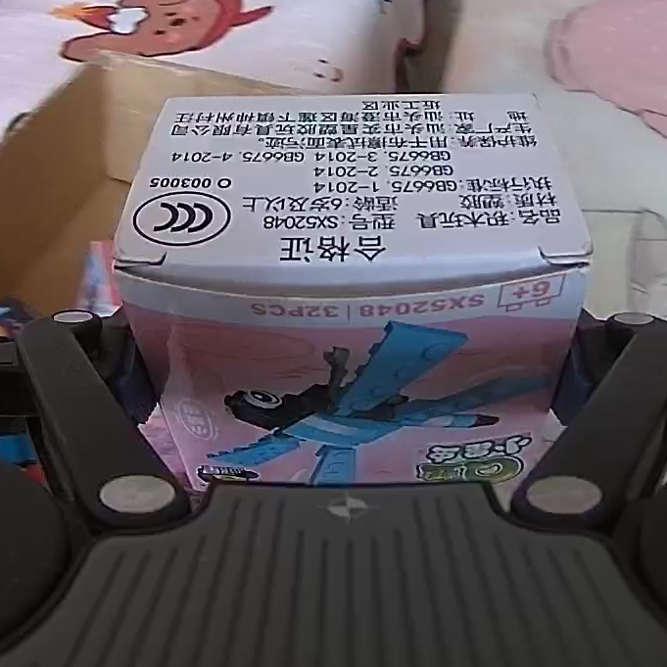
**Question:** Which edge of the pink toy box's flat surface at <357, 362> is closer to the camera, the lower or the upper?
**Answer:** The upper edge

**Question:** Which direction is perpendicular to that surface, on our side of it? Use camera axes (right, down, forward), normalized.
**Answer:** [0.03, 0.72, -0.69]

